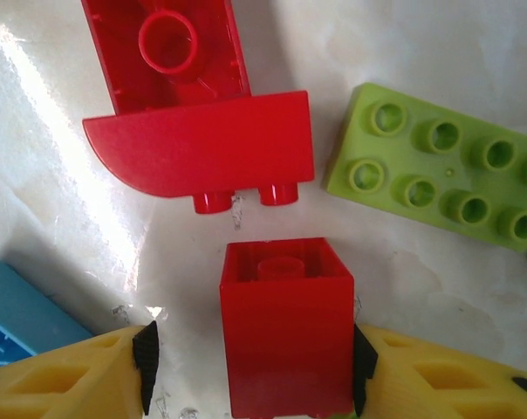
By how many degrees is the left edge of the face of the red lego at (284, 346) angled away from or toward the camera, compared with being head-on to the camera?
toward the camera by 5 degrees

